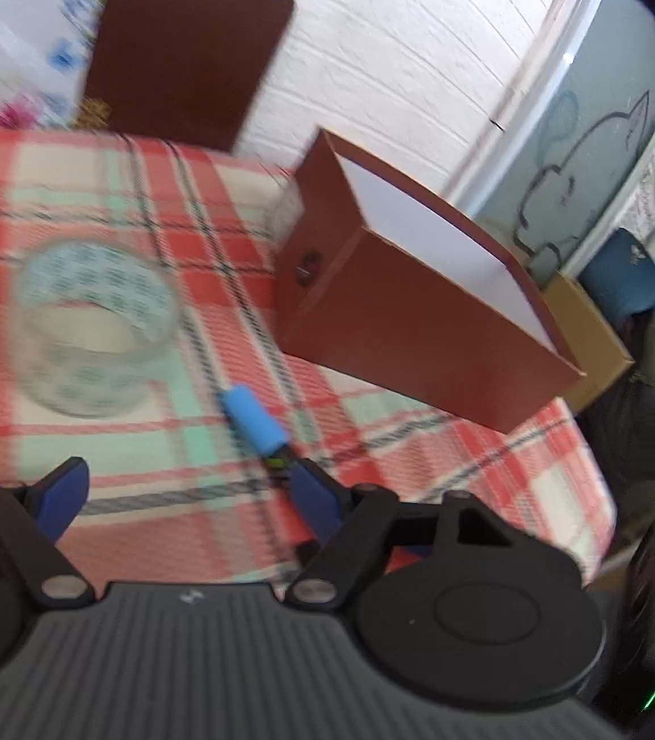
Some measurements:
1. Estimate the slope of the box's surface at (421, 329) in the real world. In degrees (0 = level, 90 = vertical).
88 degrees
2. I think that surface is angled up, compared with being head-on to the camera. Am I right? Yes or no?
No
